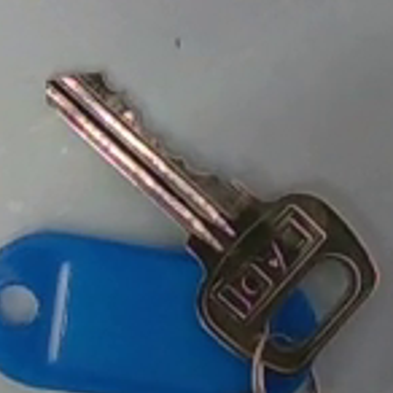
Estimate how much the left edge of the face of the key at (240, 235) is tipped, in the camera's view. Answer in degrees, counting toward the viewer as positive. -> 7
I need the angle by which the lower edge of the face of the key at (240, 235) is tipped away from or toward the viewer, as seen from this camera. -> 3 degrees toward
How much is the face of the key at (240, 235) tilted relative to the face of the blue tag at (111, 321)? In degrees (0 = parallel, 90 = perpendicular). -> 8 degrees
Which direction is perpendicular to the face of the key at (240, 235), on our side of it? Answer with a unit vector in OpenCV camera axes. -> x=0.08, y=-0.10, z=-0.99
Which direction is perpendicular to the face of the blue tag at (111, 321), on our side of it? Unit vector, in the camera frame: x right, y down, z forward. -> x=0.05, y=0.03, z=-1.00
